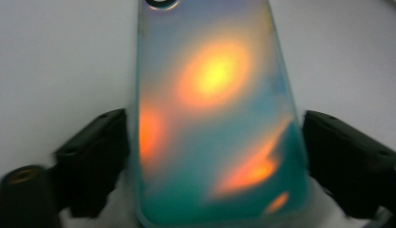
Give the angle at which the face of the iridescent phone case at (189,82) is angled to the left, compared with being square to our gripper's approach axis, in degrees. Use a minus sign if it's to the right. 0
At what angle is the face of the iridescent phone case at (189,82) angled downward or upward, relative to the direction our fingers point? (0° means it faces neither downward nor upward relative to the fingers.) Up by 38 degrees.
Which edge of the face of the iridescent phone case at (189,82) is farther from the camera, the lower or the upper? Upper.
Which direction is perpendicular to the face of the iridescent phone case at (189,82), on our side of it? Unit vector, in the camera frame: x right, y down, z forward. x=0.01, y=-0.35, z=-0.94
